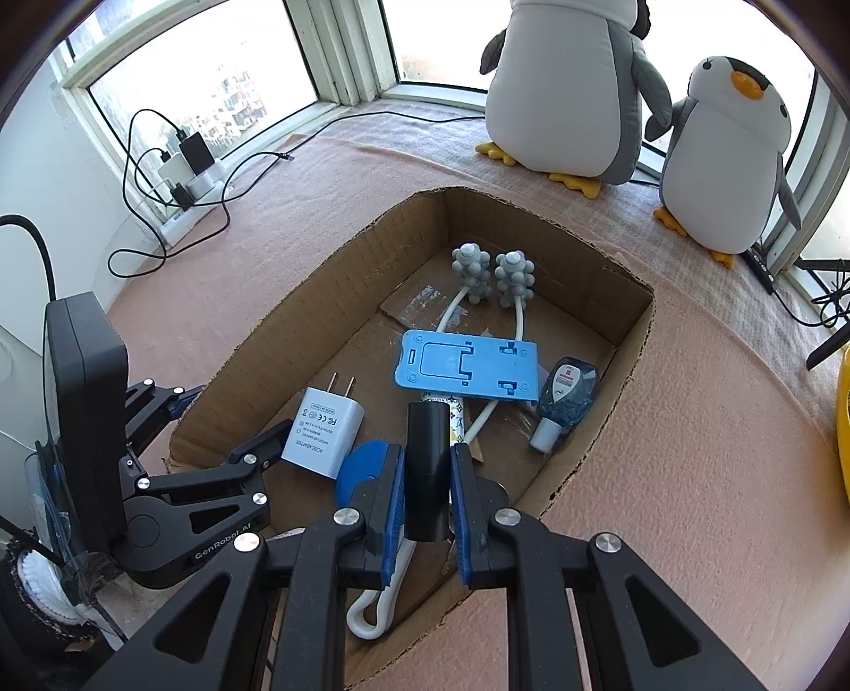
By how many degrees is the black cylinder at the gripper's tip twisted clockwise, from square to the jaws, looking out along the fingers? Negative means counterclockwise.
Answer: 3
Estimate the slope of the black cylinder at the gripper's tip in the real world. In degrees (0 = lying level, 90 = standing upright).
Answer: 6 deg
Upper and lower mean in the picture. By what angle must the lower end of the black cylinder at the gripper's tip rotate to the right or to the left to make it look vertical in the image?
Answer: Turn it 3 deg right
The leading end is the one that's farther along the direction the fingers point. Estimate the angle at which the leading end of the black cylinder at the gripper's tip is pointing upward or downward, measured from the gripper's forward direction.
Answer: 57 deg up
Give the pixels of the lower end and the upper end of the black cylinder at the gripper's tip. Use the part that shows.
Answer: (423, 541) and (430, 401)
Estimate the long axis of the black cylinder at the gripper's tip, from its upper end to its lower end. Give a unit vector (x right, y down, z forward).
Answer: x=-0.05, y=0.93, z=-0.37
